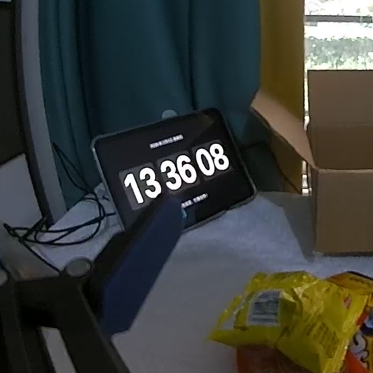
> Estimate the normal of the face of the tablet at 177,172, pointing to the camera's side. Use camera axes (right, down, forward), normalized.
x=0.37, y=-0.16, z=-0.92
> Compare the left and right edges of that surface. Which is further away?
the right edge
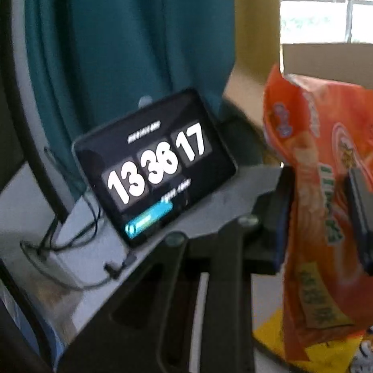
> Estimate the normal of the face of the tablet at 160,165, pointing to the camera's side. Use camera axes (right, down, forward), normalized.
x=0.33, y=-0.01, z=-0.94
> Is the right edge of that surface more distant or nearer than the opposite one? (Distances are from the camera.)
more distant
